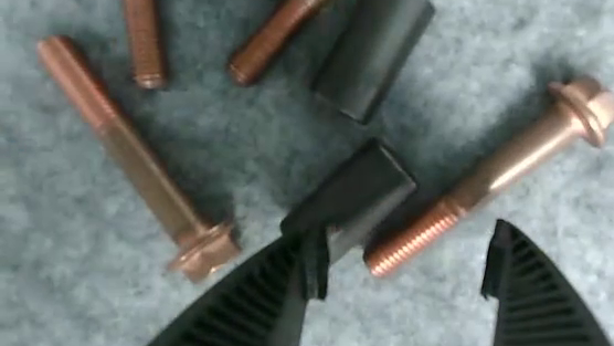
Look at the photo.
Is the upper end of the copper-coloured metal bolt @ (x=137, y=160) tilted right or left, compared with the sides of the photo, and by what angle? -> 36° left
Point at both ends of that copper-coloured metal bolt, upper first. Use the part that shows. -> (x=47, y=37) and (x=217, y=270)
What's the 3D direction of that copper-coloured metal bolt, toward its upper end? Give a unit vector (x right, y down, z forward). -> (-0.60, -0.80, 0.06)
